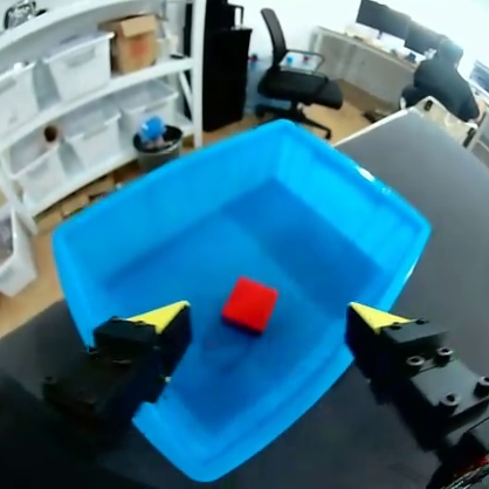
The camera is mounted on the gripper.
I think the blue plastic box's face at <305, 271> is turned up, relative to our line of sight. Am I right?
Yes.
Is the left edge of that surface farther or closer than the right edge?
Closer.
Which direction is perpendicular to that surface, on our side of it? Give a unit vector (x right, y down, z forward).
x=0.07, y=-0.52, z=-0.85
